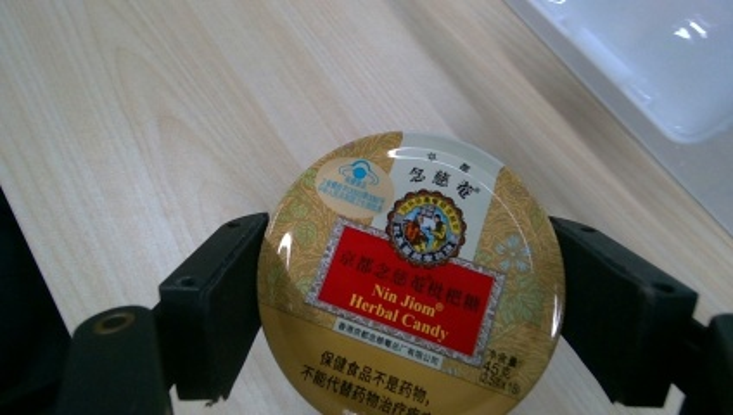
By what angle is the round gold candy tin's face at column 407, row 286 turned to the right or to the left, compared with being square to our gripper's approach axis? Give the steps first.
Normal (right, down, forward): (-0.01, -0.21, -0.98)
Fingers: (-0.01, -0.31, 0.95)
Result: 2 degrees to the left
